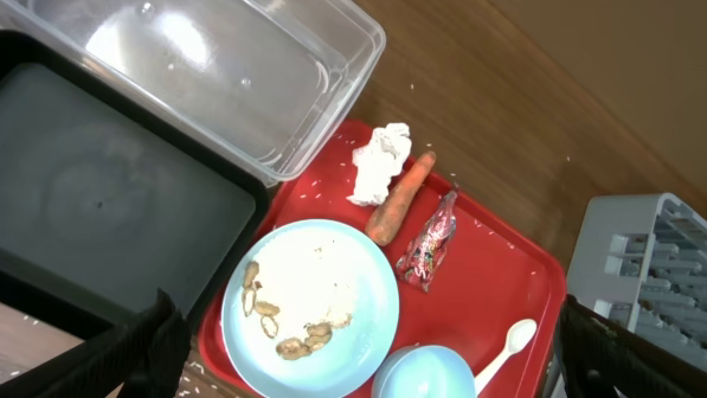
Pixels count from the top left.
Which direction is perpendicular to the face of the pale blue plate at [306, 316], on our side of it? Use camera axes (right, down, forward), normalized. [0.32, -0.12, -0.94]
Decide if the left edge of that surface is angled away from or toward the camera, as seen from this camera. toward
